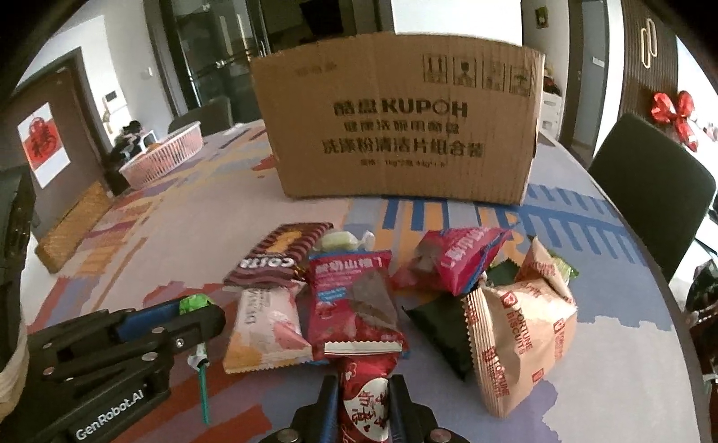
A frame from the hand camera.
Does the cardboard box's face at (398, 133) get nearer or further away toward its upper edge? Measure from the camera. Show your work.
Normal (right, down, forward): x=-0.19, y=0.59, z=-0.78
Result: Nearer.
